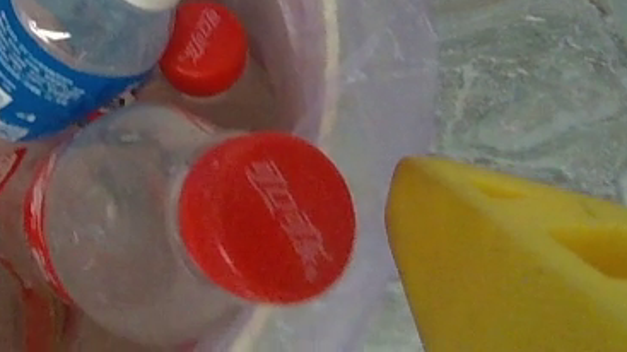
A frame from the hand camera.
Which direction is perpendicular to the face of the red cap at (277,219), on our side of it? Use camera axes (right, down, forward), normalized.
[0.41, -0.14, -0.90]
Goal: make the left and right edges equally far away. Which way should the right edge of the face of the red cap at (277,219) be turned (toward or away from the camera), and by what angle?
Turn it 22 degrees toward the camera
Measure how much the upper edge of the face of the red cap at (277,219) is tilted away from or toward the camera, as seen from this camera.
5 degrees away from the camera
